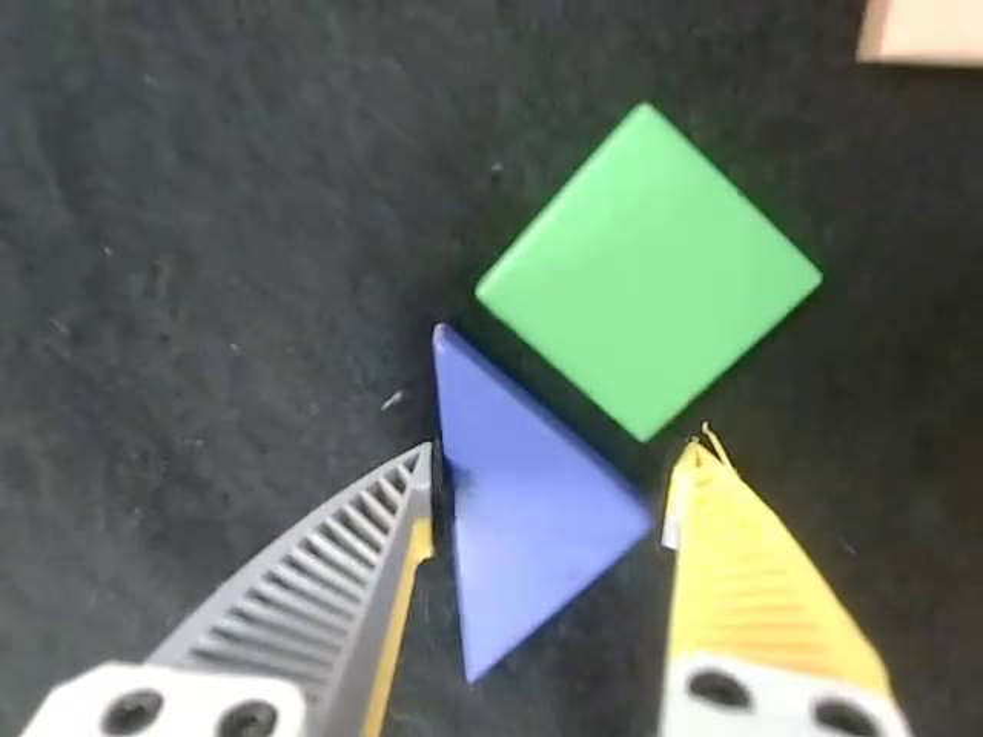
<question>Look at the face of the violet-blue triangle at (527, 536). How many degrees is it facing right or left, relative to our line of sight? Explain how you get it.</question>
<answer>Normal (right, down, forward): (-0.09, 0.35, -0.93)
Result: 3 degrees left</answer>
